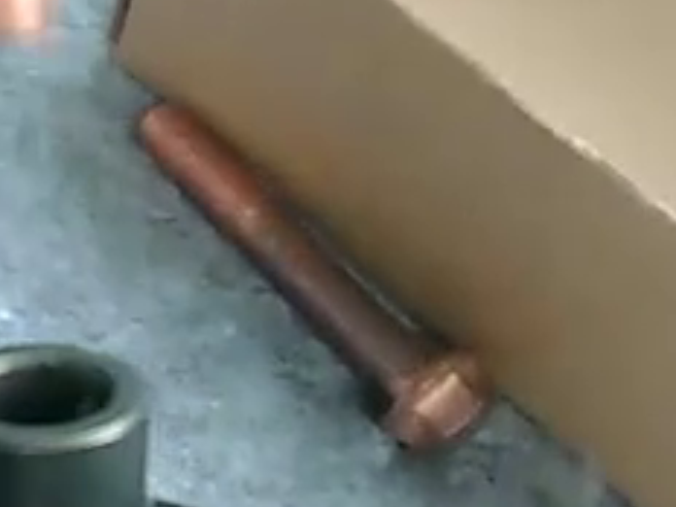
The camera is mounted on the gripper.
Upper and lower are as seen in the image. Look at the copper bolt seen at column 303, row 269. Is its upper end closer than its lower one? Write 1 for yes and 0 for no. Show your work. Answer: Ends: upper column 147, row 111; lower column 464, row 433
Axis, lower to upper (right, down, forward): (-0.67, -0.67, 0.32)
Result: 0
